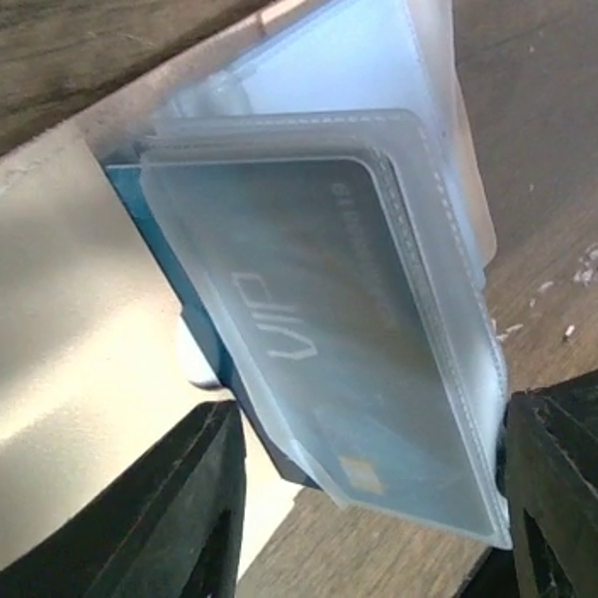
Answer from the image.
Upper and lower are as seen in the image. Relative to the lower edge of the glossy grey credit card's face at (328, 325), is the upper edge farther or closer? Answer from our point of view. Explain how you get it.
Normal (right, down, forward): (-0.49, 0.66, -0.57)
Result: Closer.
